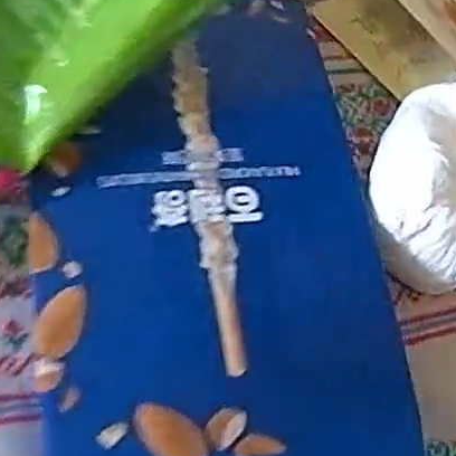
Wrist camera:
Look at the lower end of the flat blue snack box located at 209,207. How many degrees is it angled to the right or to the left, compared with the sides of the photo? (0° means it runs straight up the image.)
10° right
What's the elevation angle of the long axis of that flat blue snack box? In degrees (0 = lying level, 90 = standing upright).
1°
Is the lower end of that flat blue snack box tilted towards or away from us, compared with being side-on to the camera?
Towards
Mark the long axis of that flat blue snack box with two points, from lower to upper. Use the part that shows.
238,376 and 181,38
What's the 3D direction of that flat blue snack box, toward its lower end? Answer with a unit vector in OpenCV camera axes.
x=0.16, y=0.89, z=-0.43
